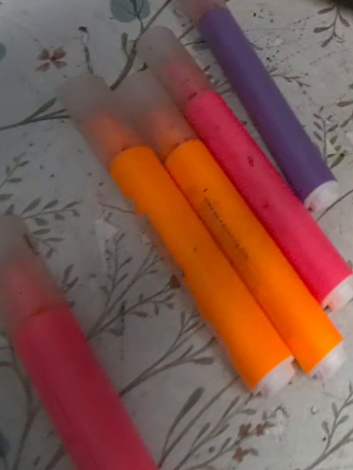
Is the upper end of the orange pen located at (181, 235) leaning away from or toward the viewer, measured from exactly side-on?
Away from the viewer
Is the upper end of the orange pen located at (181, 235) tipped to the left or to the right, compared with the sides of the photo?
To the left
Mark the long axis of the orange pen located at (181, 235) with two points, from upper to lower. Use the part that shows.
(74, 78) and (284, 385)
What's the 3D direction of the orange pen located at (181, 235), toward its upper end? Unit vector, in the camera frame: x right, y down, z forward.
(-0.53, -0.78, 0.32)
